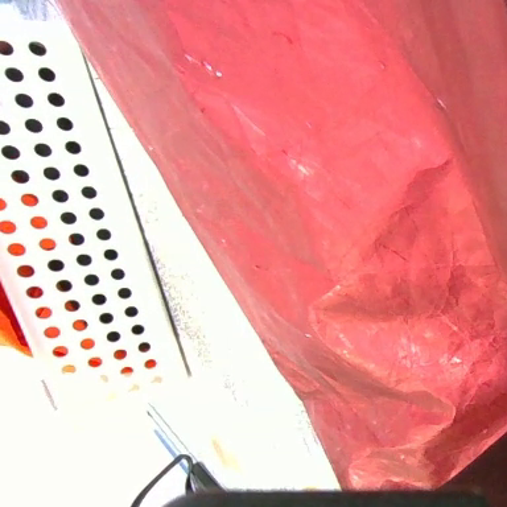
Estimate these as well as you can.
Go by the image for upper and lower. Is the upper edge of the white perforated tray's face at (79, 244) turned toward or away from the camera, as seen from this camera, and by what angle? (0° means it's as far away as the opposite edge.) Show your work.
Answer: Normal (right, down, forward): [0.40, 0.16, -0.90]
Result: toward the camera by 9 deg
